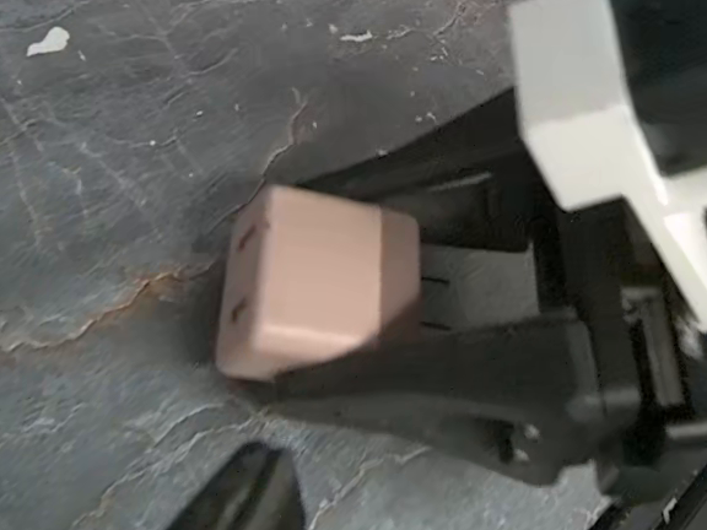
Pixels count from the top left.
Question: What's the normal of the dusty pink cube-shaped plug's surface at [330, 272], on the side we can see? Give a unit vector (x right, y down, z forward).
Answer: x=0.47, y=-0.31, z=-0.83

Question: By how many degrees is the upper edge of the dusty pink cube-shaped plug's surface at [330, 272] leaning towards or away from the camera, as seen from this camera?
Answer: 20 degrees away.

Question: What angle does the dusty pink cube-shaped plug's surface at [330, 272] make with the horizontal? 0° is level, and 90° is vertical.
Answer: 3 degrees.

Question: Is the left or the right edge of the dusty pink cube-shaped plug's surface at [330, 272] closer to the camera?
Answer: Left.

